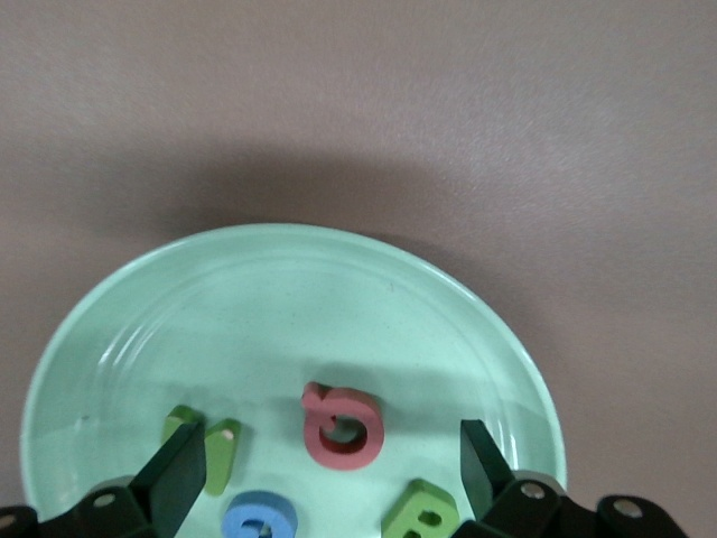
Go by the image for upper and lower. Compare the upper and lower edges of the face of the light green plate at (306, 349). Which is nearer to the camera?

Upper.

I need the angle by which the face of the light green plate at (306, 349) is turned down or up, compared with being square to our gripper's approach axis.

7° down.

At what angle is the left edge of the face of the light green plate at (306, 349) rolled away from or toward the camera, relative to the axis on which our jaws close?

3° away.

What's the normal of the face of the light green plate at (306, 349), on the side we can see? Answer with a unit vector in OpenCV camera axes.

(-0.05, 0.23, -0.97)

